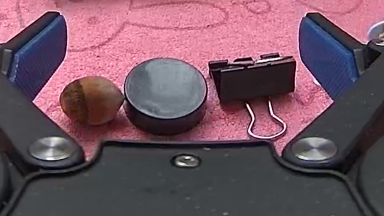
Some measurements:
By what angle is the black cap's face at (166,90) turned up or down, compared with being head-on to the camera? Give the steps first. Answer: Normal (right, down, forward): x=0.05, y=-0.58, z=-0.81
Result: up by 38°
